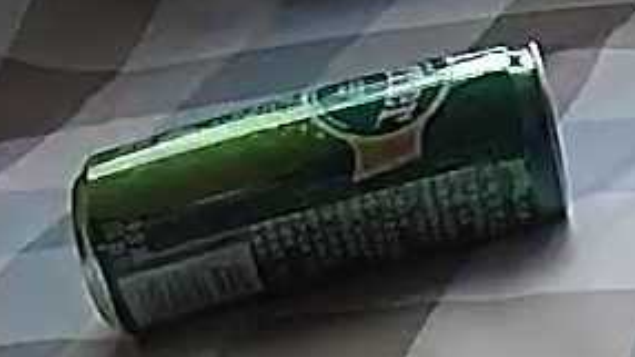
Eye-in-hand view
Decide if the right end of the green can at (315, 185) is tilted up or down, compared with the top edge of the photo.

Up

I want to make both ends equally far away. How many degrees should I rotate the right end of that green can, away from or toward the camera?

Turn it 5° away from the camera

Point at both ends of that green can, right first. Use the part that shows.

(554, 121) and (79, 259)

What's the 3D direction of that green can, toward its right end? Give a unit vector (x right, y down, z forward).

(0.96, -0.25, -0.08)

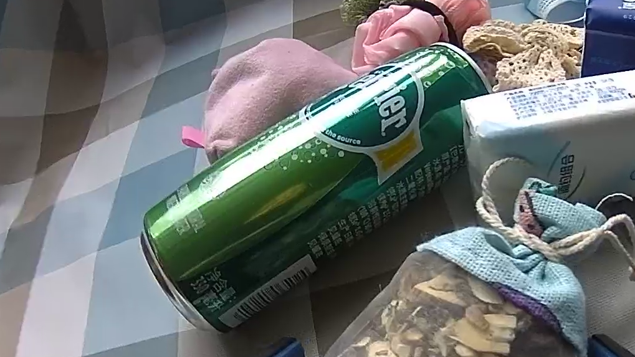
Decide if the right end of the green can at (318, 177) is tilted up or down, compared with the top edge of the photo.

Up

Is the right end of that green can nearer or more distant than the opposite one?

More distant

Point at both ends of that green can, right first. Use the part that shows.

(479, 67) and (167, 297)

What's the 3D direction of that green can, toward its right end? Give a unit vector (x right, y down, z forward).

(0.80, -0.58, 0.15)

